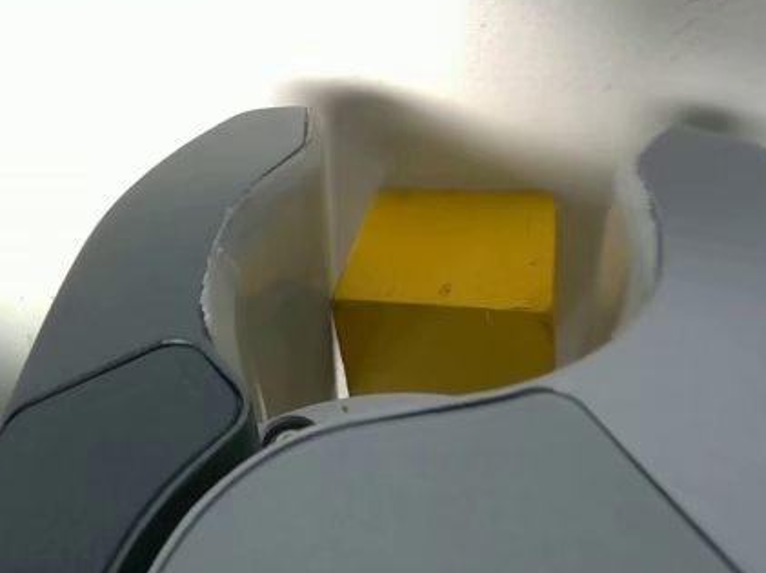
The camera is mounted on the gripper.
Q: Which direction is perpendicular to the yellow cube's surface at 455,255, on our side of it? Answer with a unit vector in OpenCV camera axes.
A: [-0.09, -0.78, -0.62]
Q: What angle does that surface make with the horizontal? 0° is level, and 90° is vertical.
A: 89 deg
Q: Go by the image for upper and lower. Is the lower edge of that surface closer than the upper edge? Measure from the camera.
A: Yes
